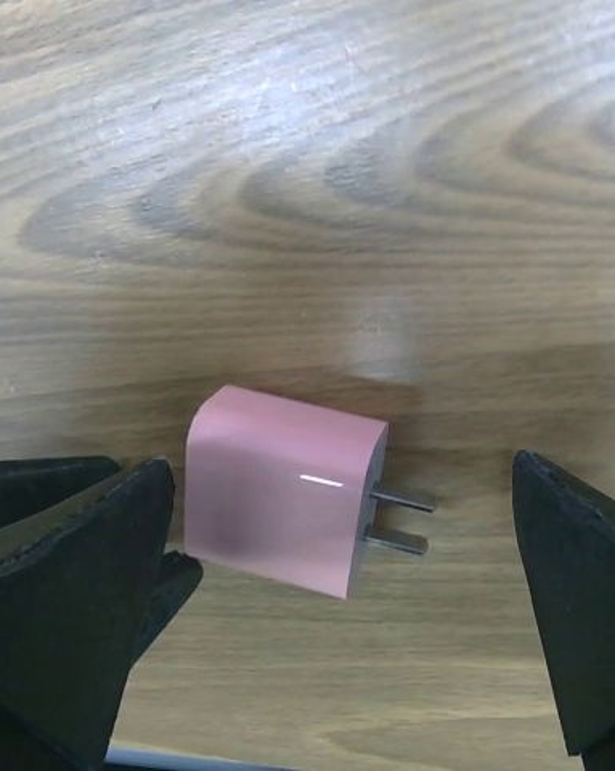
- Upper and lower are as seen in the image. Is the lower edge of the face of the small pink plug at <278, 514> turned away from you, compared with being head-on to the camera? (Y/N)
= Y
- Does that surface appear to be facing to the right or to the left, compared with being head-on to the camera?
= To the left.
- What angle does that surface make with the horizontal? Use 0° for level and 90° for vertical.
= 2°.
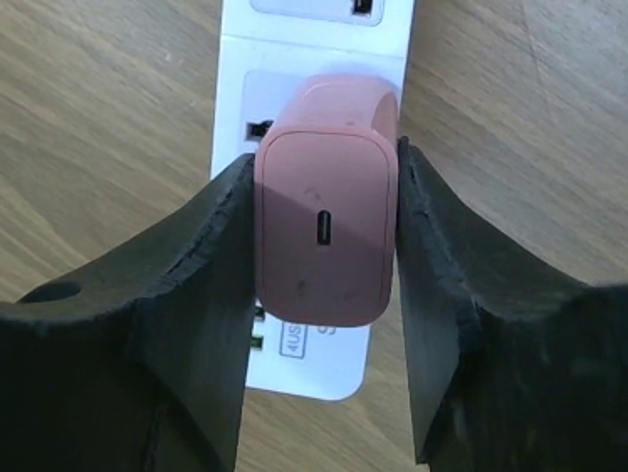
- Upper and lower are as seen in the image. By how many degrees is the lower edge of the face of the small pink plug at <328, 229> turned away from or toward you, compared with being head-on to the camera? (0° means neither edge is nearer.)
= 26° away from me.
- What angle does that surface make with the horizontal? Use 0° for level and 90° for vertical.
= 1°.
